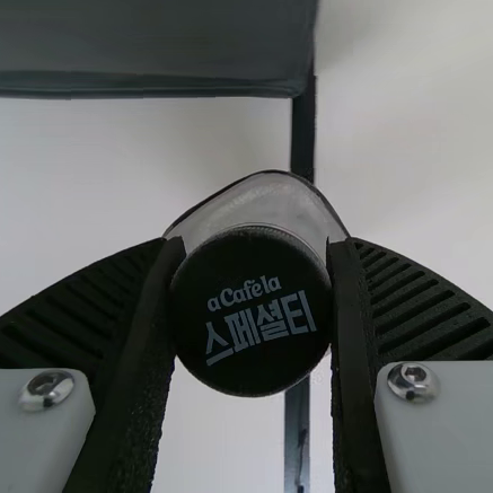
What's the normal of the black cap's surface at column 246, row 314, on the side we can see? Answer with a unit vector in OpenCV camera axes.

x=-0.14, y=0.22, z=-0.96

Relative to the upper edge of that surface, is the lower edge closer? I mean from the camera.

no

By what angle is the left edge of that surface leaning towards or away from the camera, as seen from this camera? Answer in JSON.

{"direction": "away", "degrees": 9}

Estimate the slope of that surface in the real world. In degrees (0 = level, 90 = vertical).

16 degrees

